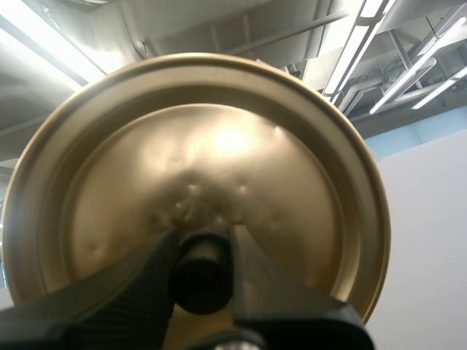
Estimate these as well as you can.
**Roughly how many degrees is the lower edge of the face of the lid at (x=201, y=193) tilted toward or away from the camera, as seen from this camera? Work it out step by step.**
Normal (right, down, forward): x=0.02, y=0.08, z=-1.00
Result: 8° away

